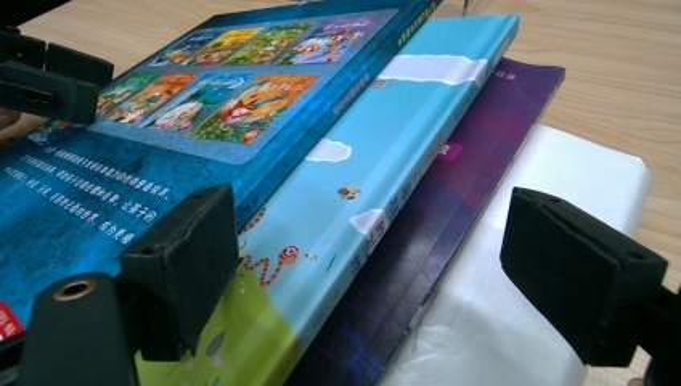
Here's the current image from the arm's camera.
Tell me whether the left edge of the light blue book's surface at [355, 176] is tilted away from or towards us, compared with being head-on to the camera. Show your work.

Normal (right, down, forward): [-0.27, -0.68, -0.68]
Result: Away

